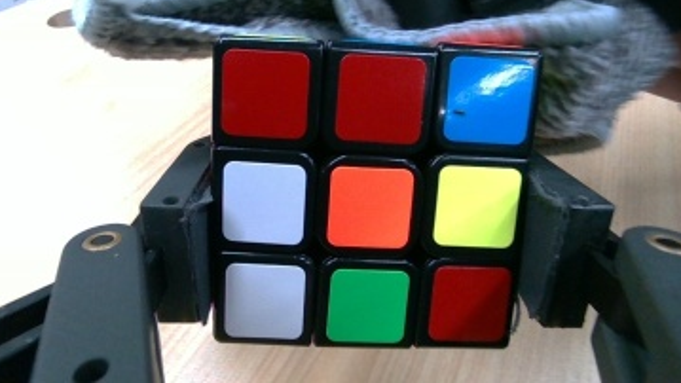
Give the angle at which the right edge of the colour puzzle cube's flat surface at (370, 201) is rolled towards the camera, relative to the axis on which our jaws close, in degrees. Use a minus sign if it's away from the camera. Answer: 1
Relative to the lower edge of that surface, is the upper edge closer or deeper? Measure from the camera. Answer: Closer
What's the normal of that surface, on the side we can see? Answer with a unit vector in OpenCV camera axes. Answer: x=0.05, y=0.24, z=-0.97
